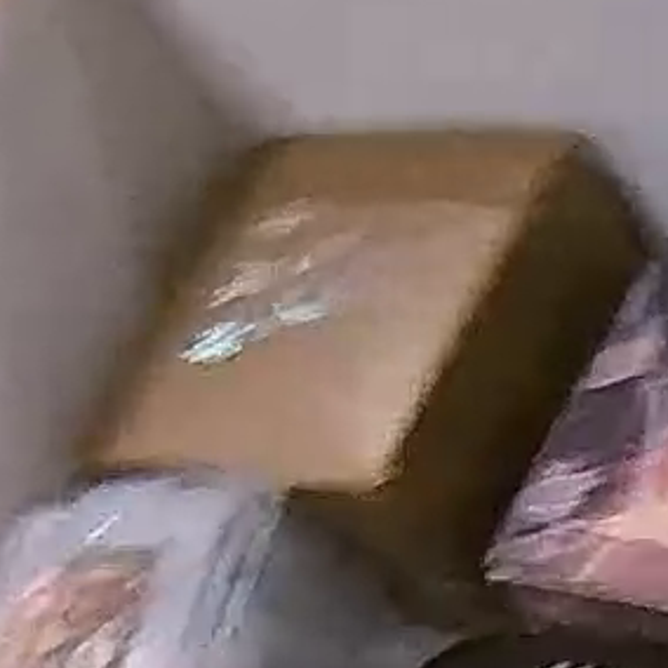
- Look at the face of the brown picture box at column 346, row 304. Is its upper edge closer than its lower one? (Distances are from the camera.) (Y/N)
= N
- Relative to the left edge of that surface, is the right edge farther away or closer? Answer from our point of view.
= closer
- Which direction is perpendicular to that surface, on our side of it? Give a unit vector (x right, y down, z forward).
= (-0.51, -0.48, -0.71)
